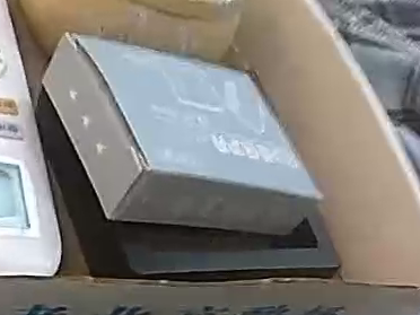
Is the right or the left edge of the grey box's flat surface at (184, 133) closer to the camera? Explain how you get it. Normal (right, down, forward): (0.59, -0.62, -0.52)
Result: the left edge
